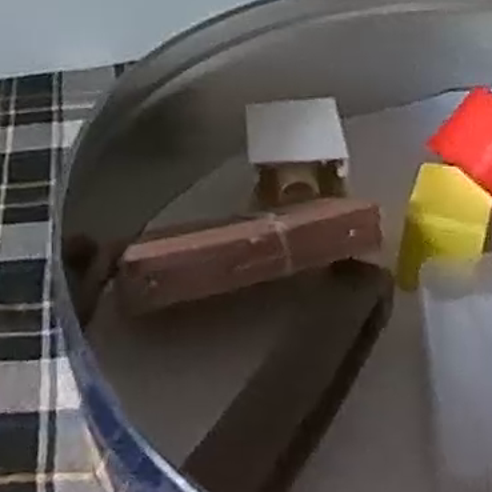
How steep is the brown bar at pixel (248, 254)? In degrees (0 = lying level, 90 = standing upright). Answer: 2 degrees
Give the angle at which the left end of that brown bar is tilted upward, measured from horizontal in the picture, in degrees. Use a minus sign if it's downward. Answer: -14
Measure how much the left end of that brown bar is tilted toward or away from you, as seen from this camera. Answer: 11 degrees toward me
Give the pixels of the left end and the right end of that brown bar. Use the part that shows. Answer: (114, 284) and (381, 218)
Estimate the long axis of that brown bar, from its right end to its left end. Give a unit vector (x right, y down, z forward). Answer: (-0.95, 0.23, -0.19)
